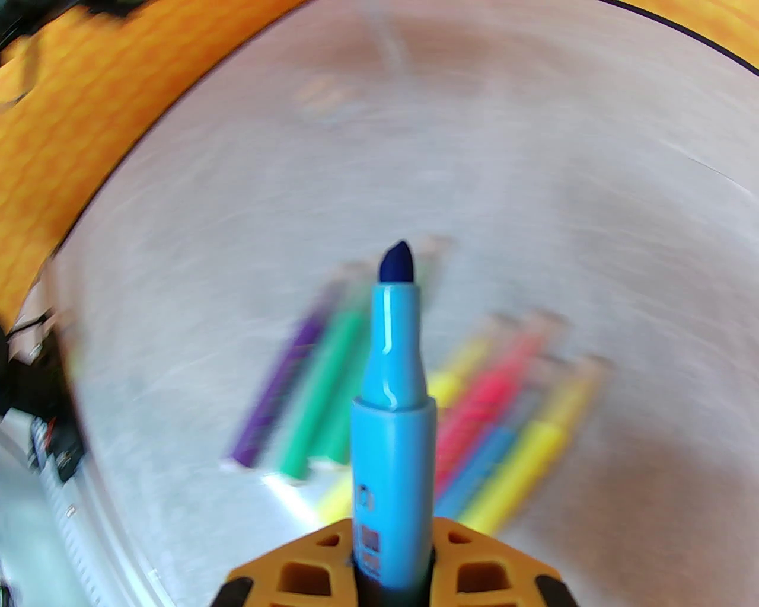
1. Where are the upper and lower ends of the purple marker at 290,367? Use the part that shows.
351,260 and 234,475
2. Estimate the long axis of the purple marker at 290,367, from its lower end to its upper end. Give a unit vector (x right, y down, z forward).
x=0.44, y=-0.83, z=0.33
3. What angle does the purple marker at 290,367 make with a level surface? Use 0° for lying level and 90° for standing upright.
4 degrees
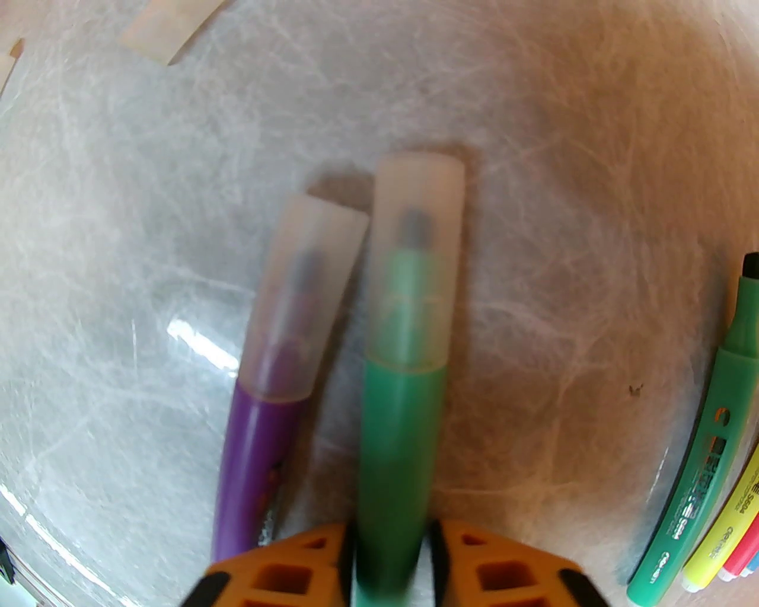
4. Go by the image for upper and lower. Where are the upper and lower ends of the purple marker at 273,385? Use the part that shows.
333,202 and 230,566
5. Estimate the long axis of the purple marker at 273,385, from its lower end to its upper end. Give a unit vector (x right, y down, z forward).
x=0.32, y=-0.95, z=-0.01
